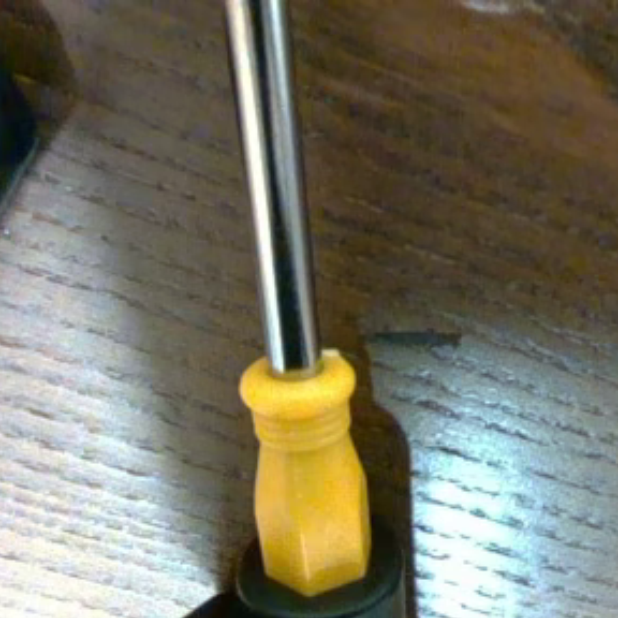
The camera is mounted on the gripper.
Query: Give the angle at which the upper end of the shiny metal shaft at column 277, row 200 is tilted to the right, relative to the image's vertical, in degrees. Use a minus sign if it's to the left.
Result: -7
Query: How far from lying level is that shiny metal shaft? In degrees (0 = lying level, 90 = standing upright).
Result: 10°
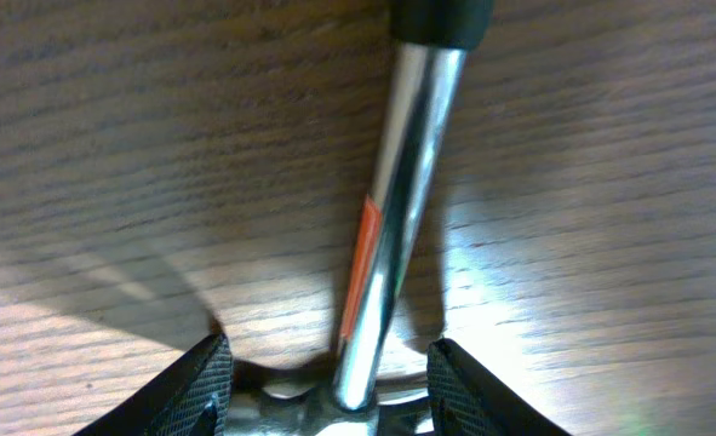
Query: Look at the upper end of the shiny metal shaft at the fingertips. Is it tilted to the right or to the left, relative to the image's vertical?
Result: Right
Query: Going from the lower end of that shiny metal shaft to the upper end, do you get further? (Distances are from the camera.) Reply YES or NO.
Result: NO
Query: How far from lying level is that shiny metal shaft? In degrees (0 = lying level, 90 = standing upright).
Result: 3°
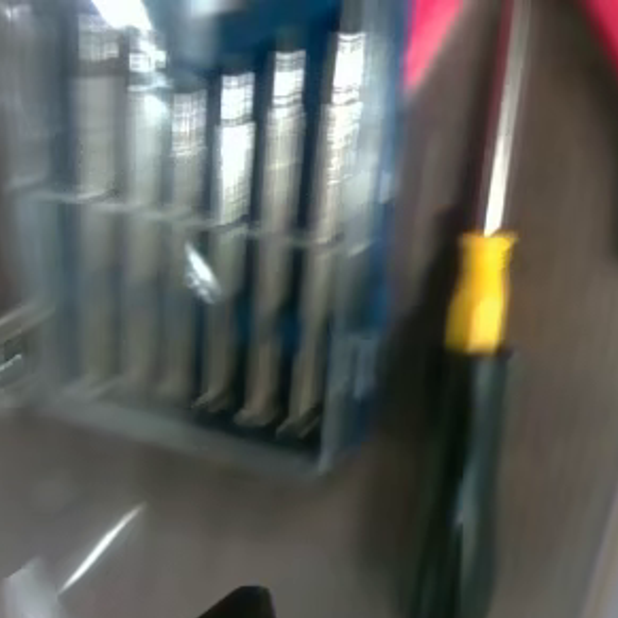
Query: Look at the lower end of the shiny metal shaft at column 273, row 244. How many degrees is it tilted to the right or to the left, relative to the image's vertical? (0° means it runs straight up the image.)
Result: 5° left
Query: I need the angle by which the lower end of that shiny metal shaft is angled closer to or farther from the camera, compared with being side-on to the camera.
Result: 14° farther
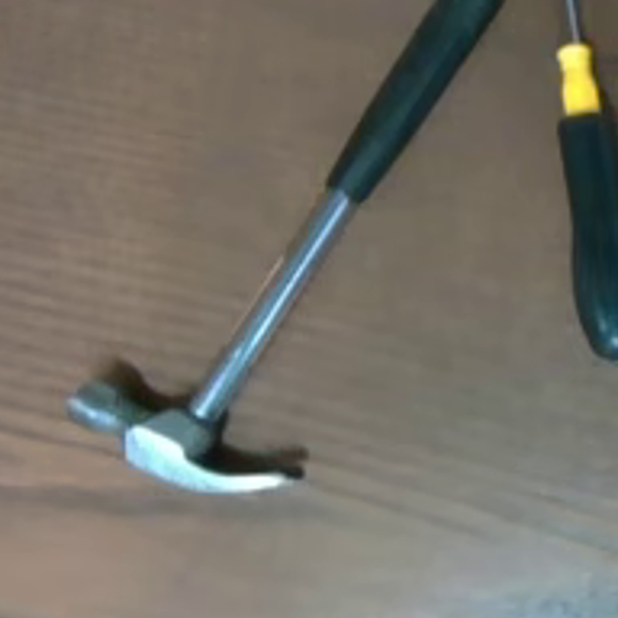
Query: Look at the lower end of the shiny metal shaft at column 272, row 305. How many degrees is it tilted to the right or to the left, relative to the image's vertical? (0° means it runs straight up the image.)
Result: 33° left
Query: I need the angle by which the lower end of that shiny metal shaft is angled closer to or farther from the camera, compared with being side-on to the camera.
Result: 4° farther
